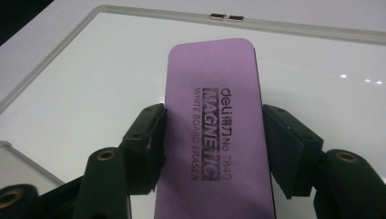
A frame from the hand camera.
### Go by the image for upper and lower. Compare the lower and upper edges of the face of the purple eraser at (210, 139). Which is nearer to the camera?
lower

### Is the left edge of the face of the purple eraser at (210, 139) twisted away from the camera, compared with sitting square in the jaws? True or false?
true

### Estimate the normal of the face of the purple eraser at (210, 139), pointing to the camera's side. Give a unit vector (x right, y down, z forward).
(-0.17, -0.34, -0.93)

